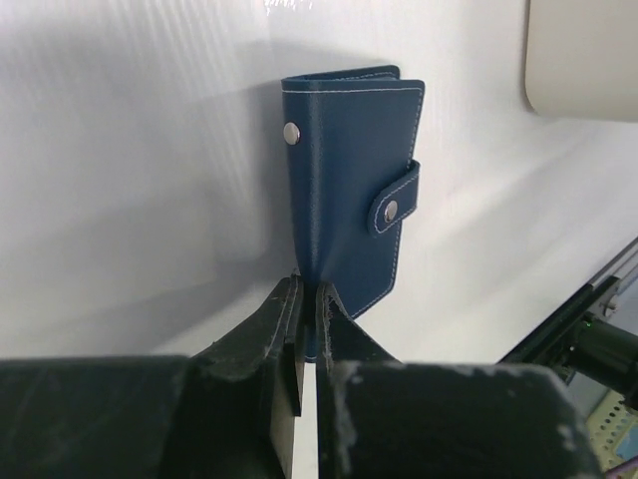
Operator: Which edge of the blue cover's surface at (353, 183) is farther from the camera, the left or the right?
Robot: right
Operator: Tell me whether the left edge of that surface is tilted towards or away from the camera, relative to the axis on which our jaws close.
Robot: towards
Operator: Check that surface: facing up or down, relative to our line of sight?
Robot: down
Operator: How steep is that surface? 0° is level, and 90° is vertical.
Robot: 12 degrees
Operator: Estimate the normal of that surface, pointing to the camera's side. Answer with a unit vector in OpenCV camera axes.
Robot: x=0.72, y=0.32, z=-0.62
